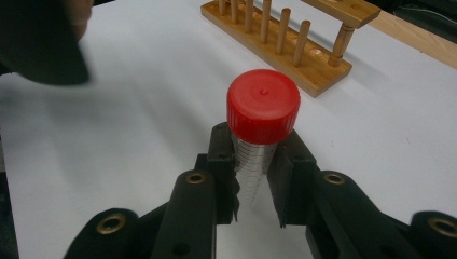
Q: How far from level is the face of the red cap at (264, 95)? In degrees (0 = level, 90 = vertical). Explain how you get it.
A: Normal (right, down, forward): (-0.11, -0.56, -0.82)
Up: (-0.01, -0.58, -0.82)
Result: 6 degrees
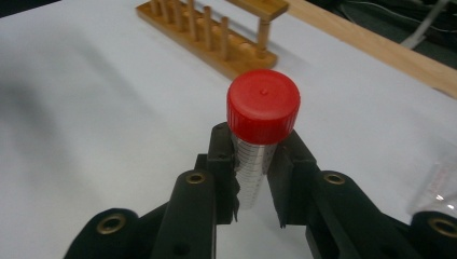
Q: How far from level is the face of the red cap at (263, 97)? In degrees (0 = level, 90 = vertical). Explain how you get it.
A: Normal (right, down, forward): (-0.06, -0.43, -0.90)
Up: (0.02, -0.57, -0.82)
Result: 11 degrees
